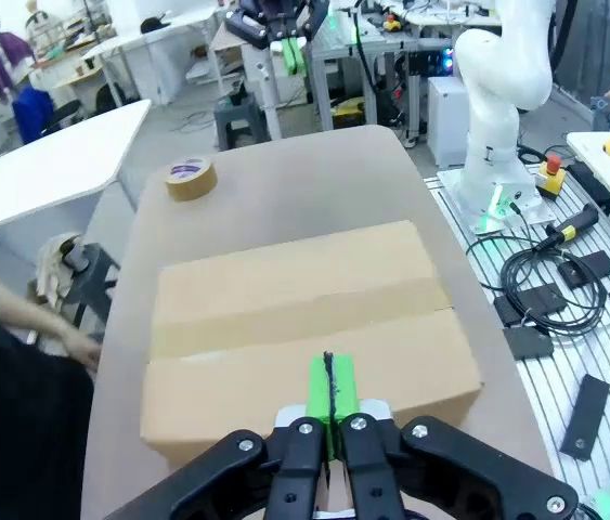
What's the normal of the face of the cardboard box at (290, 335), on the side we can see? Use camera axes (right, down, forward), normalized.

[-0.13, -0.65, -0.75]

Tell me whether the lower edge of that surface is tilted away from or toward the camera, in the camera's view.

Toward the camera

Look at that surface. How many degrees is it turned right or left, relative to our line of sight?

Left by 10 deg

